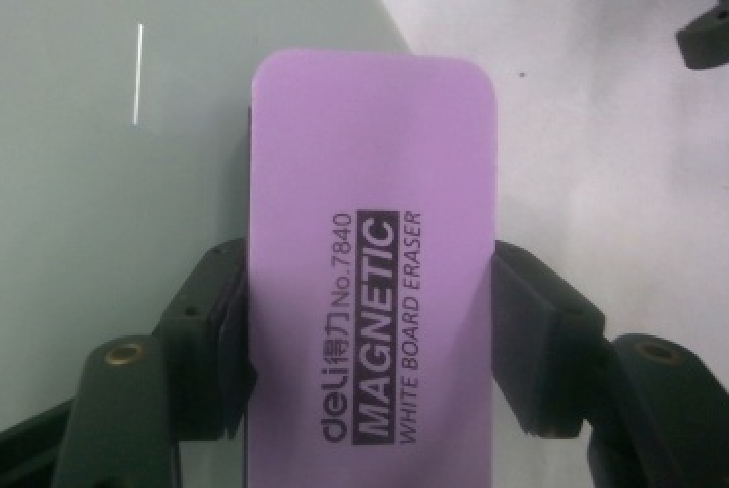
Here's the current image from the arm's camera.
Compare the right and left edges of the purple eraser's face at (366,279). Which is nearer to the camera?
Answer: Left
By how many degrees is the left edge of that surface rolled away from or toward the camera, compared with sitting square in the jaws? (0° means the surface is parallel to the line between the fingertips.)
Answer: 5° toward
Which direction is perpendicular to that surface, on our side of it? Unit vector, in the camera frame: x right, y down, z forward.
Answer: [0.18, -0.04, -0.98]
